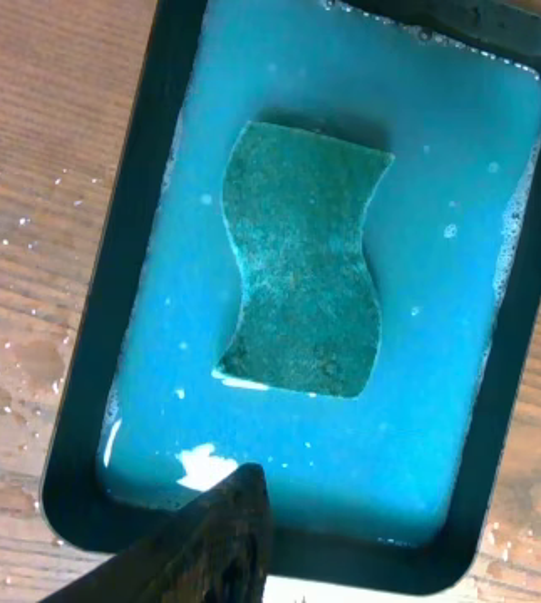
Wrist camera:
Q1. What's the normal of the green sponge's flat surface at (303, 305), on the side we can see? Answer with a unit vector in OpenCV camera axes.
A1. (-0.09, 0.05, -0.99)

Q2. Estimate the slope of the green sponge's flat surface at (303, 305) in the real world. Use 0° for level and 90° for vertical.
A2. 1°

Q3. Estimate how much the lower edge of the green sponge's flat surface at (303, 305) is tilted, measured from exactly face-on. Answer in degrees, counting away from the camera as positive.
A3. 3

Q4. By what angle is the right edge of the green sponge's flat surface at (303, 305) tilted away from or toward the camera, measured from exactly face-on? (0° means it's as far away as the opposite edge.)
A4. toward the camera by 2°

